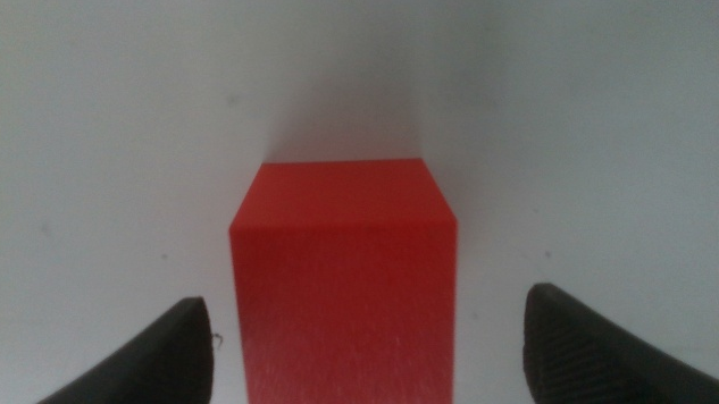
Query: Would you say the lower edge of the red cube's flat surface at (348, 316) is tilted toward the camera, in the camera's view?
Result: no
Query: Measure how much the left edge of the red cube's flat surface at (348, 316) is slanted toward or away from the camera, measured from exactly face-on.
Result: toward by 1 deg
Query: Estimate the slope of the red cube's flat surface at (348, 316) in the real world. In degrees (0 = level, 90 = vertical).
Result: 1 deg
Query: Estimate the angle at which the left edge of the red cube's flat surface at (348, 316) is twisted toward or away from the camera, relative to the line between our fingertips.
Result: toward by 1 deg
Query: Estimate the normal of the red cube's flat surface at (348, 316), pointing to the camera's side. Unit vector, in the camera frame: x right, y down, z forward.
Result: x=0.03, y=0.27, z=-0.96
